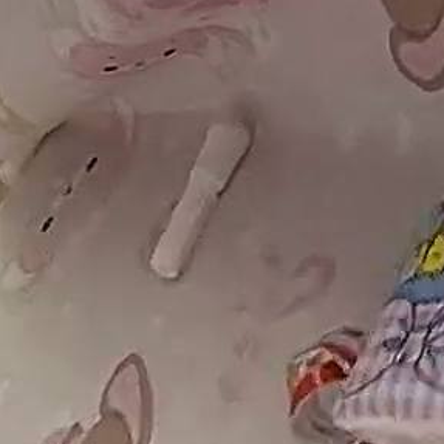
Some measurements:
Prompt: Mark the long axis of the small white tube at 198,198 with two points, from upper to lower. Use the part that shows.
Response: 240,118 and 160,279

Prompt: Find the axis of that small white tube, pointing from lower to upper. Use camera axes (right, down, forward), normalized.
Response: [0.42, -0.81, 0.41]

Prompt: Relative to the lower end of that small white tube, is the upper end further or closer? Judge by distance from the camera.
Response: Further

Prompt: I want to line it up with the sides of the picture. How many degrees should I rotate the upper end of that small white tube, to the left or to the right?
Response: Turn it left by 26 degrees

